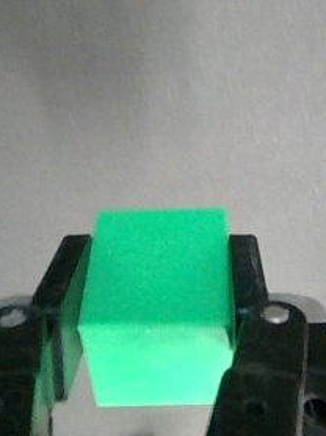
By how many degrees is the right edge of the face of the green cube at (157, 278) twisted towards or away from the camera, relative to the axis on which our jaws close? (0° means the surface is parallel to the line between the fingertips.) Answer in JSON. {"direction": "away", "degrees": 1}
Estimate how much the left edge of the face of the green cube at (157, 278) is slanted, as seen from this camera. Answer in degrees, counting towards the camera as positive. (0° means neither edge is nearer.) -3
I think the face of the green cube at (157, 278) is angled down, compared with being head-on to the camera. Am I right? No
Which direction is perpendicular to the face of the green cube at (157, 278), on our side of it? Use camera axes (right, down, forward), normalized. x=-0.03, y=-0.67, z=-0.75
